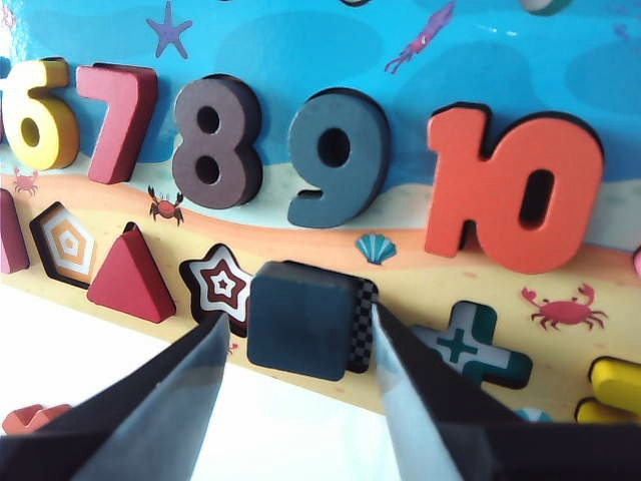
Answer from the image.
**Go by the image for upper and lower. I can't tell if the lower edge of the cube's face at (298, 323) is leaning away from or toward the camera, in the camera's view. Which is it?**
Away

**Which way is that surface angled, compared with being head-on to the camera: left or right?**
Left

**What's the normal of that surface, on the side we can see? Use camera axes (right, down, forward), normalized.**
(-0.22, 0.27, -0.94)

